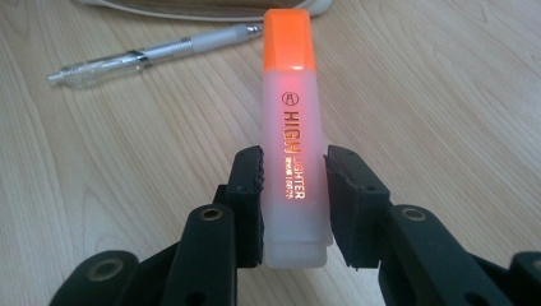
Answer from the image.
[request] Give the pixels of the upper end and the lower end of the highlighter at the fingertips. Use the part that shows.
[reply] (287, 8) and (298, 267)
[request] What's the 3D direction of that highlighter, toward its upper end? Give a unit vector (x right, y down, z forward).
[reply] (-0.01, -0.94, 0.34)
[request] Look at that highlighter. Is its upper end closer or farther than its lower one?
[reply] Farther.
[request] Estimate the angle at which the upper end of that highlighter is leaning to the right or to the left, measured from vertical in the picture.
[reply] Left by 2°.
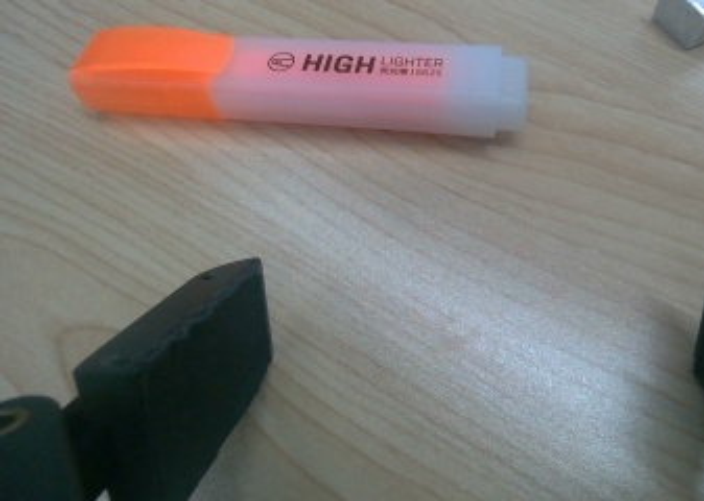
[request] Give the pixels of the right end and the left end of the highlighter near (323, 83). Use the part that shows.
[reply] (527, 98) and (66, 64)
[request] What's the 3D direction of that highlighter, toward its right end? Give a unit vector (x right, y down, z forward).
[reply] (0.96, 0.10, -0.25)
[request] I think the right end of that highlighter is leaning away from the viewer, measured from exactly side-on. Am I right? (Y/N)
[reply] N
